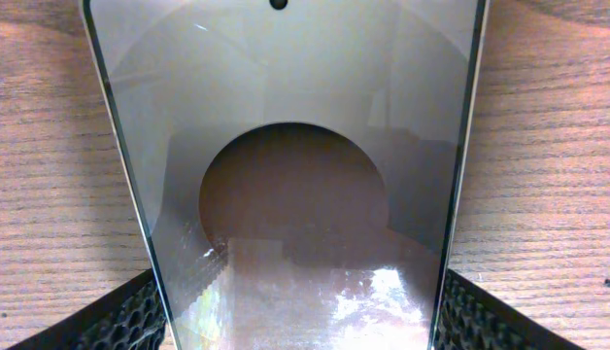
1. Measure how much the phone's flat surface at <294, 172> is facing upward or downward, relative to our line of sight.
21° downward
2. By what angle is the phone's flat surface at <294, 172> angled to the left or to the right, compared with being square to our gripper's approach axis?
0°
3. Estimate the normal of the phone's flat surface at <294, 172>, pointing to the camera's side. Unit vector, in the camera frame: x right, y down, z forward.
[0.01, 0.37, -0.93]
